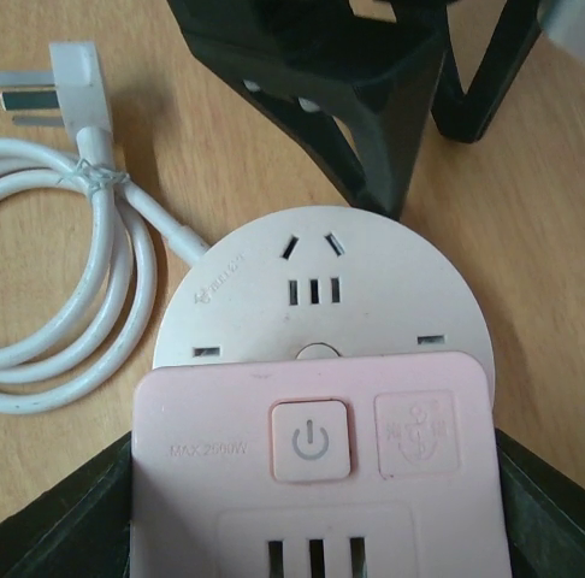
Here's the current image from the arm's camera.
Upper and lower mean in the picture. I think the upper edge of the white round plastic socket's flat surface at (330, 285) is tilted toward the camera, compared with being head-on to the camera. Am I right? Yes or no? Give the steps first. Normal (right, down, forward): x=-0.13, y=-0.23, z=-0.97
Result: No
